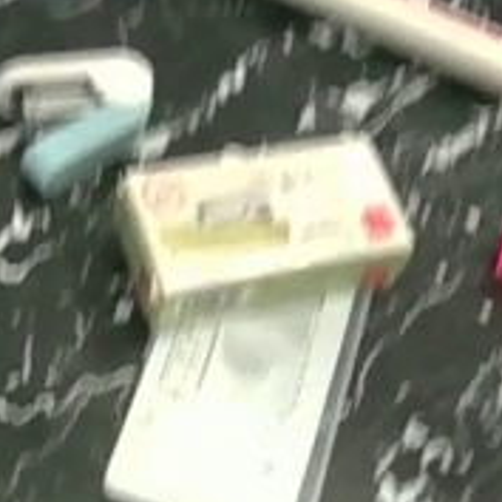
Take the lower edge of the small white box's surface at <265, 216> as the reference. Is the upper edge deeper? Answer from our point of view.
Yes
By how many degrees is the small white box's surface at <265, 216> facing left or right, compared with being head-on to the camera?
Right by 16°
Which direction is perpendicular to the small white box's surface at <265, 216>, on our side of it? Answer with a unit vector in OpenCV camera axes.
(0.23, -0.49, -0.84)
